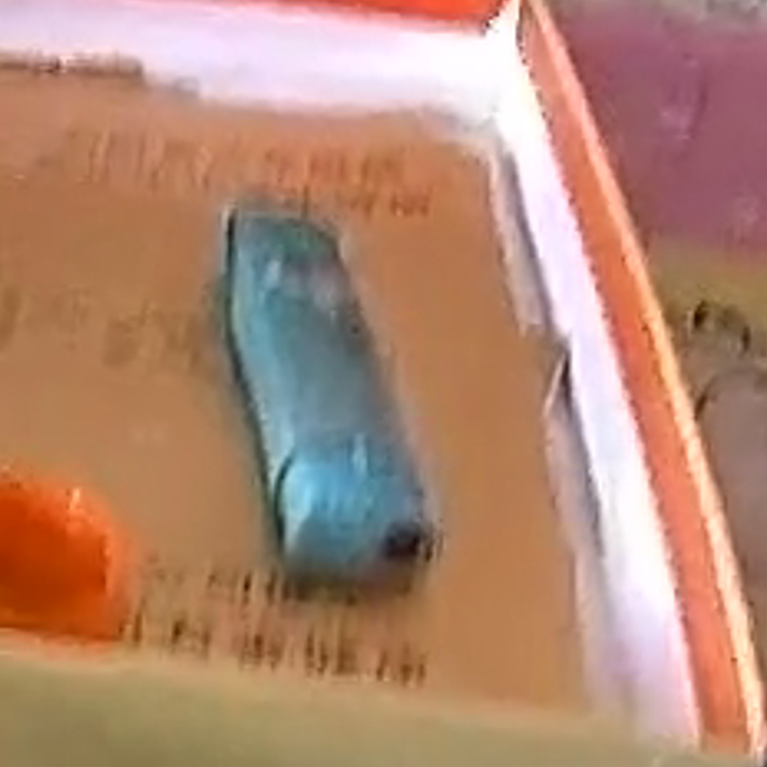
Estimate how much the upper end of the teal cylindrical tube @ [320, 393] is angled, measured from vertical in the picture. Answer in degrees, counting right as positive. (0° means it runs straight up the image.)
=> -16
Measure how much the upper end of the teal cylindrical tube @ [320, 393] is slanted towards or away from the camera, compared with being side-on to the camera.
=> 53° away from the camera
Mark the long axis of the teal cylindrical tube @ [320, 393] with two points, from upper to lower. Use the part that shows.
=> [263, 200] and [371, 588]
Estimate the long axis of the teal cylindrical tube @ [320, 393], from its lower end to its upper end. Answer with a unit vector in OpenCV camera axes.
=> x=-0.18, y=-0.58, z=0.79
